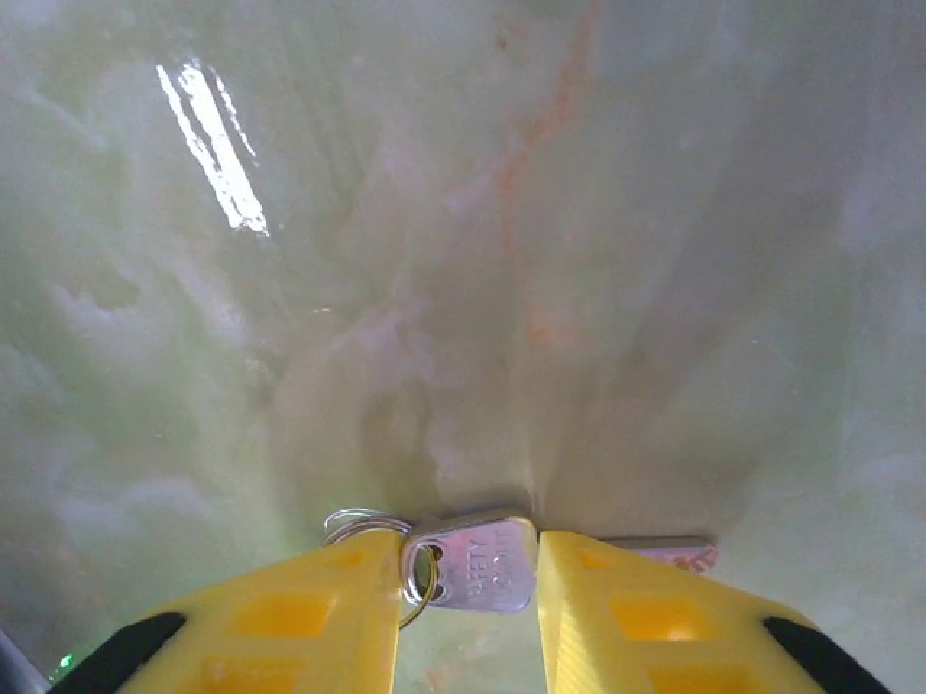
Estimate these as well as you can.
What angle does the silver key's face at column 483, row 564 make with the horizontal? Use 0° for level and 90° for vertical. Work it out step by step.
Normal (right, down, forward): [0.02, 0.39, -0.92]
Up: [0.01, 0.44, -0.90]
Result: 3 degrees

